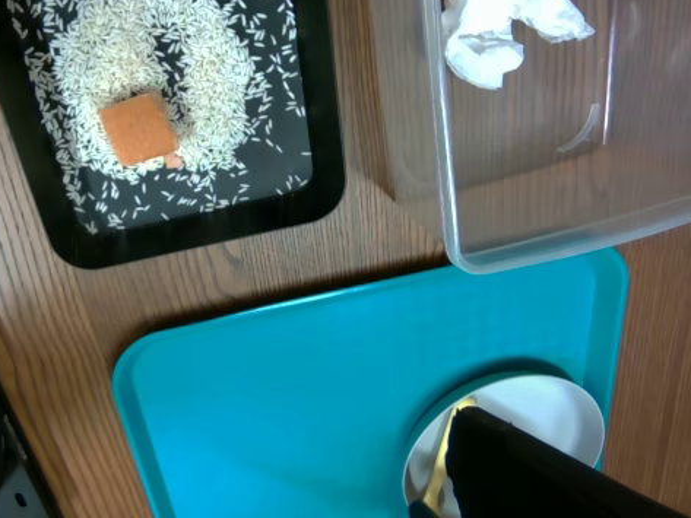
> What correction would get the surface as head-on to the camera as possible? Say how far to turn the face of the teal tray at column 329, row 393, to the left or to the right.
Turn it to the left by 20°.
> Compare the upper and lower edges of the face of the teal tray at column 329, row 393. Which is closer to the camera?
The upper edge.
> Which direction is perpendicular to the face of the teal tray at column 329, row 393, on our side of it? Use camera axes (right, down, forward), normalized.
x=0.32, y=0.36, z=-0.88
